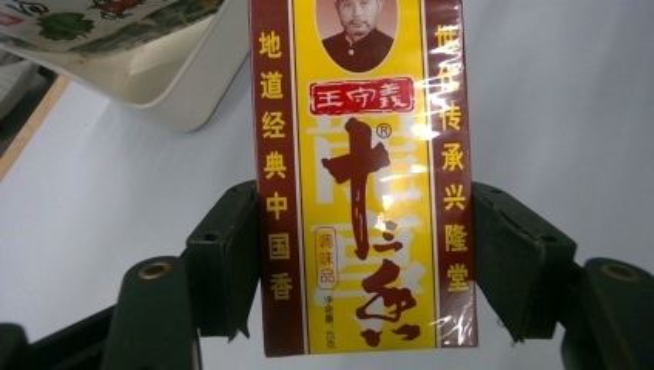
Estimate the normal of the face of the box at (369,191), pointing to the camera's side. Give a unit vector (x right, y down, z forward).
[-0.01, 0.00, -1.00]
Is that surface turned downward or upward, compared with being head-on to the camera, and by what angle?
down by 1 degree
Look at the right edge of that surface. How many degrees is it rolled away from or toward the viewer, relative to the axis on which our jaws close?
toward by 1 degree
